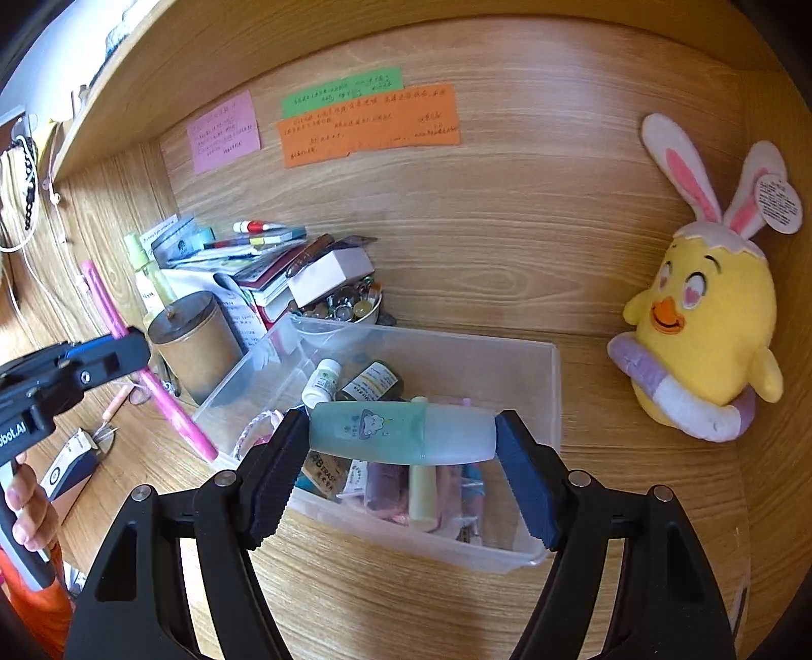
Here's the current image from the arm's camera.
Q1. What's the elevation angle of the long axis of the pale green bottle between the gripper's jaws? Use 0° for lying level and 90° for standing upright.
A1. 9 degrees.

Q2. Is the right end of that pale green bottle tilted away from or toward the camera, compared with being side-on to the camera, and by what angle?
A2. 2 degrees toward the camera.

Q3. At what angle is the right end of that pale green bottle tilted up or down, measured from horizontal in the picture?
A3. 4 degrees down.

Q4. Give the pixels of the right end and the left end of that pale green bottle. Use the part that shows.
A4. (497, 437) and (309, 424)

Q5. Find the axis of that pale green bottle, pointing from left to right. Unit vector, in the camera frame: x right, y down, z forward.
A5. (1.00, 0.06, -0.04)

